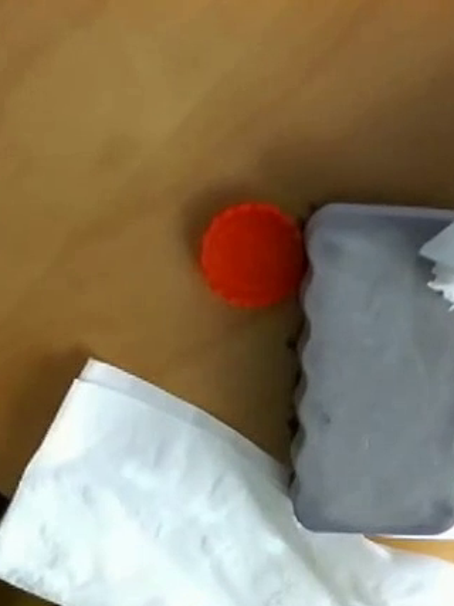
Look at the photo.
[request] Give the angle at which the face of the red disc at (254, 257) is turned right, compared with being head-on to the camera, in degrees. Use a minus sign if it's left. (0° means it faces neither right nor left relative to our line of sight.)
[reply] 3
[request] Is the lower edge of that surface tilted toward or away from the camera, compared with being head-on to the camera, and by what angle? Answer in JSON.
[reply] {"direction": "away", "degrees": 19}
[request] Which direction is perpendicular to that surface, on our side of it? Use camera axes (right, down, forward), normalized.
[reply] (0.03, 0.36, -0.93)
